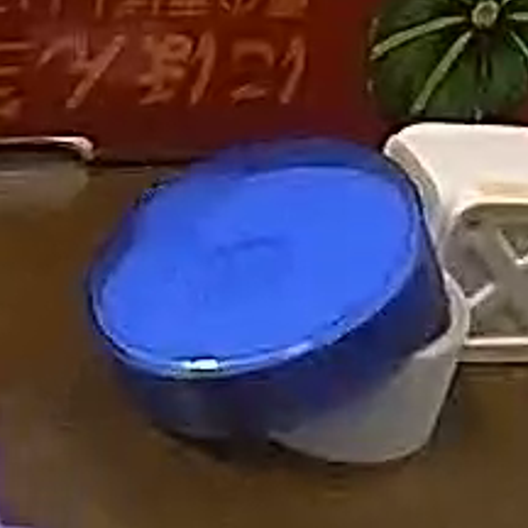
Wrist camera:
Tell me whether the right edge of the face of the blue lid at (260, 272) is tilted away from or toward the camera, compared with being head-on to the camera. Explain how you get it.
Normal (right, down, forward): [-0.16, -0.78, -0.61]
Result: toward the camera
